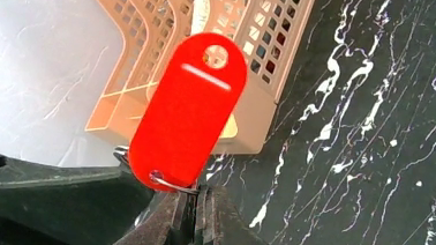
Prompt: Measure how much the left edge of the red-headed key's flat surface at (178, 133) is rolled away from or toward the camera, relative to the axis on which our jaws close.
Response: 2° toward

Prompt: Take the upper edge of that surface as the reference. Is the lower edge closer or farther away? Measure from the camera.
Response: closer

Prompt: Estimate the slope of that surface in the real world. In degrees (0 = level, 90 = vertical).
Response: 56°

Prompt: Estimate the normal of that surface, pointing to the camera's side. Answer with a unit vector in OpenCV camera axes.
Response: [0.05, -0.18, -0.98]

